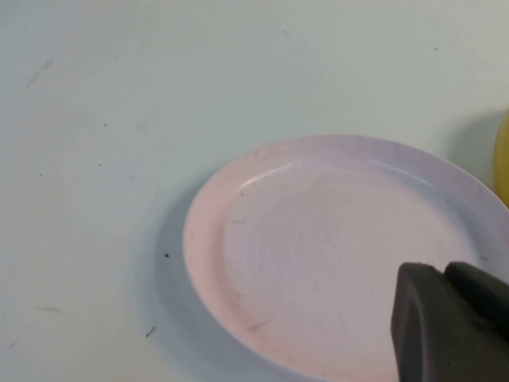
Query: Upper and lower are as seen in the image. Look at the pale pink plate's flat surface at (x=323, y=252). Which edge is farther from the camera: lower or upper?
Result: The upper edge.
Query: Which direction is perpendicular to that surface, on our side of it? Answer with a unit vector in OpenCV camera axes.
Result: (-0.01, -0.74, -0.68)
